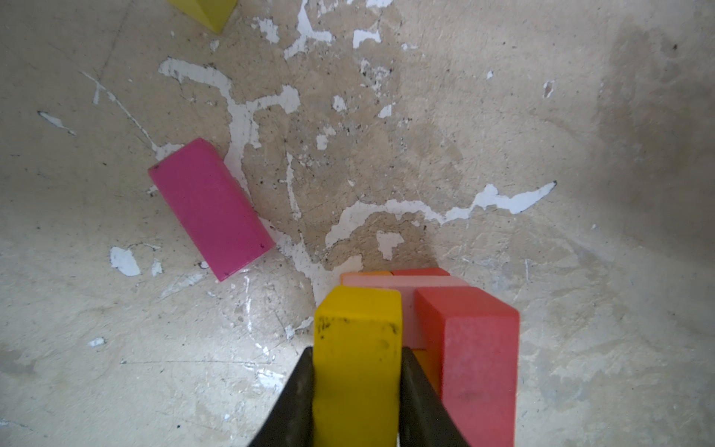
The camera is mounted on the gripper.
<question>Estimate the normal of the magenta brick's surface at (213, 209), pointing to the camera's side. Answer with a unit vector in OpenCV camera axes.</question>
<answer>(0.11, 0.06, -0.99)</answer>
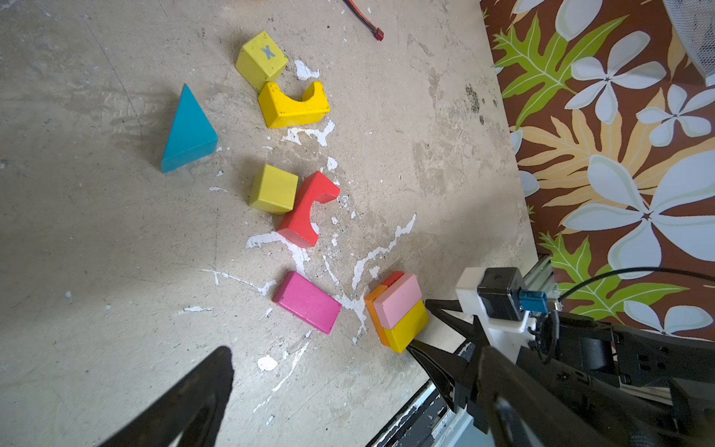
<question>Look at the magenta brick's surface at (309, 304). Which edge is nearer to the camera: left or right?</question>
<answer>left</answer>
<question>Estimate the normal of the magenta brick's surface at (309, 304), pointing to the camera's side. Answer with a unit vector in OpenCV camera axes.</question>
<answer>(0.61, -0.12, -0.78)</answer>
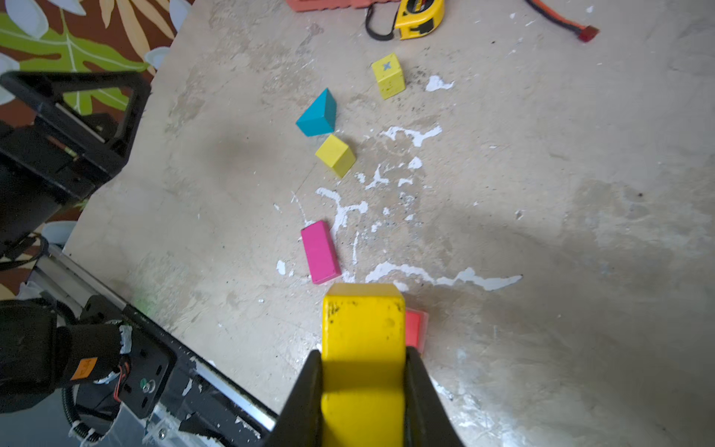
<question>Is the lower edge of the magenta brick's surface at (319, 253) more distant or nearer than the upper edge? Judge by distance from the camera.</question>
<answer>nearer</answer>
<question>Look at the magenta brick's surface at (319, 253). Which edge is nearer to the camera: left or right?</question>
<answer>right</answer>
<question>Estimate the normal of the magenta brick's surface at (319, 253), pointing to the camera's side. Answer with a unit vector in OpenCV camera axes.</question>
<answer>(-0.30, -0.26, -0.92)</answer>
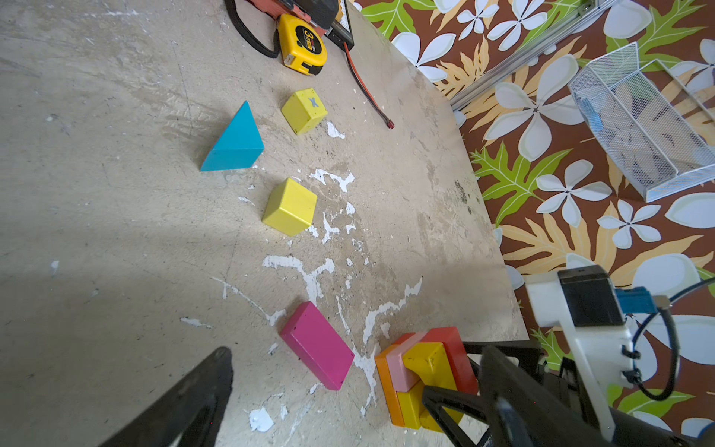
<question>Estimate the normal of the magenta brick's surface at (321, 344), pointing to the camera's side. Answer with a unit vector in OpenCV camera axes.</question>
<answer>(0.70, -0.32, -0.64)</answer>
